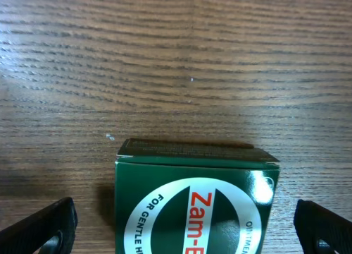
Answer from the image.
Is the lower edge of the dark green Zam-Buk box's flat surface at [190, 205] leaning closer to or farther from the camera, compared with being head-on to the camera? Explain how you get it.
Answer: Normal (right, down, forward): [0.04, 0.24, -0.97]
Result: Farther.
